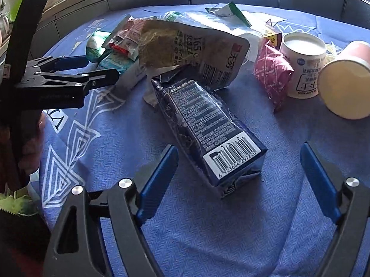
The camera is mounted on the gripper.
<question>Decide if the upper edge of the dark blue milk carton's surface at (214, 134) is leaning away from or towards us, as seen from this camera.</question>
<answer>away</answer>
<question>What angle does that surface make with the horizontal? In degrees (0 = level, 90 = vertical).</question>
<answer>4°</answer>
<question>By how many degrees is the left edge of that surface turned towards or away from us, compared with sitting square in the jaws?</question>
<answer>0°</answer>
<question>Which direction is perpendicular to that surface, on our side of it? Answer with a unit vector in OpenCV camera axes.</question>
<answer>x=-0.24, y=-0.47, z=-0.85</answer>
